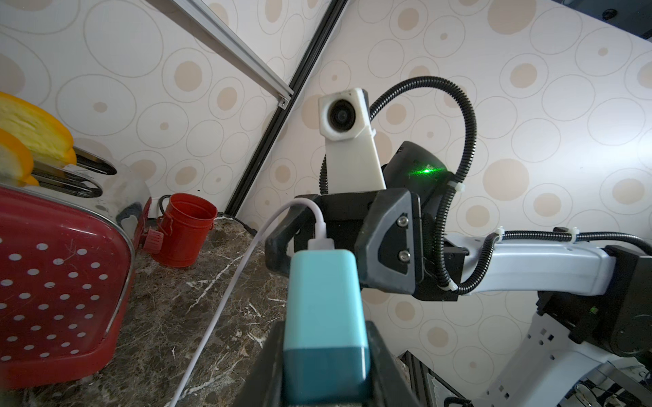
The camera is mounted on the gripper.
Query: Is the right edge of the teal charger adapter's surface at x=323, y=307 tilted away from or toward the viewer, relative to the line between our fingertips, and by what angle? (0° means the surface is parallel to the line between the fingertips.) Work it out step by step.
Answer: Normal (right, down, forward): x=0.03, y=-0.71, z=-0.70
Line between the fingertips: x=1.00, y=0.00, z=0.01
Result: away by 2 degrees
